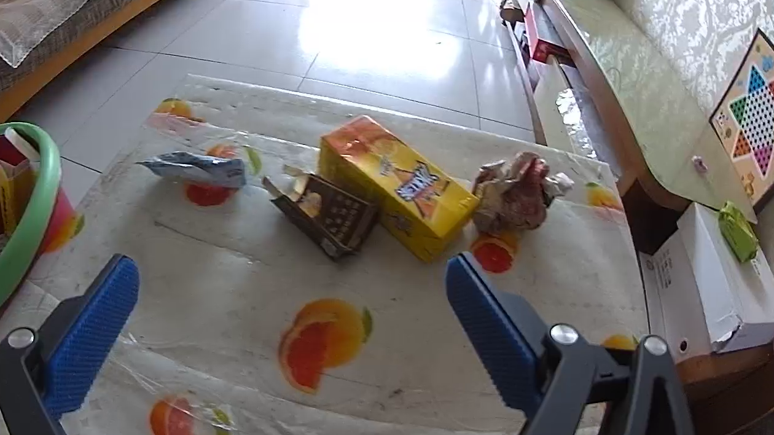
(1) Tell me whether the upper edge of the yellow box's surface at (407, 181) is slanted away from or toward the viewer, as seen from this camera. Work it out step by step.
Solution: Normal (right, down, forward): [0.20, -0.60, -0.77]
Result: away from the viewer
